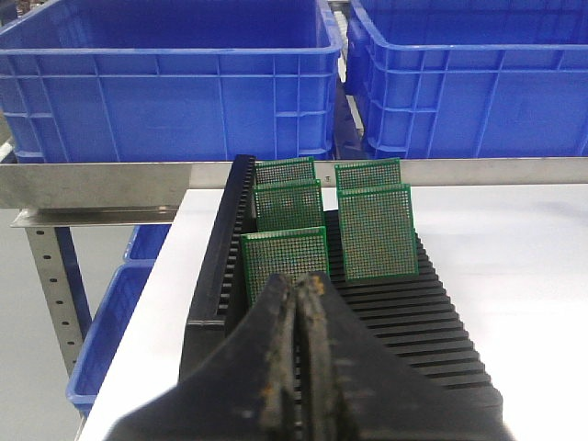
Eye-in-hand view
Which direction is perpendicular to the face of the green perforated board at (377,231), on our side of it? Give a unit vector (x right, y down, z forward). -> (0.01, 0.10, -0.99)
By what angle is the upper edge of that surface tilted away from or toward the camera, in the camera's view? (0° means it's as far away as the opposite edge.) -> Toward by 7 degrees
